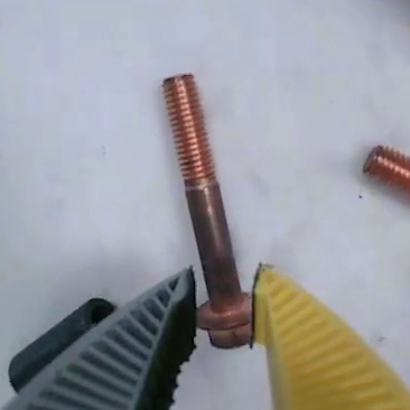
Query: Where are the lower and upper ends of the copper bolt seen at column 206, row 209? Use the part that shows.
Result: column 236, row 346 and column 177, row 75
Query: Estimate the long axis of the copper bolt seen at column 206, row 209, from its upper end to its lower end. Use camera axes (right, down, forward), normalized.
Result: [0.21, 0.95, 0.21]
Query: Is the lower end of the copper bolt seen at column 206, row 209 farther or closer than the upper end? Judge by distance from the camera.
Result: farther
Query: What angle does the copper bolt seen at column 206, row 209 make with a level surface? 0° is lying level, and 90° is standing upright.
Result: 6°
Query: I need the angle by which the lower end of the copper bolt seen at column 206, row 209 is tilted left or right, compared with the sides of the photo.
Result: 12° right
